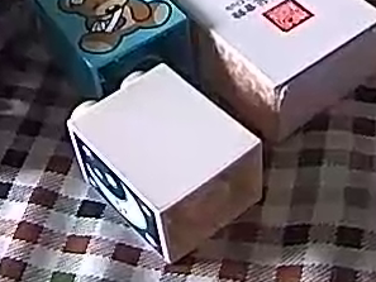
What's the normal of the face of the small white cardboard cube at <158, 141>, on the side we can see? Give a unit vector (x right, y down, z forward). x=-0.06, y=-0.55, z=-0.83
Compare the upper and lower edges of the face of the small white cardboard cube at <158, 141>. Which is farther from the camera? The upper edge.
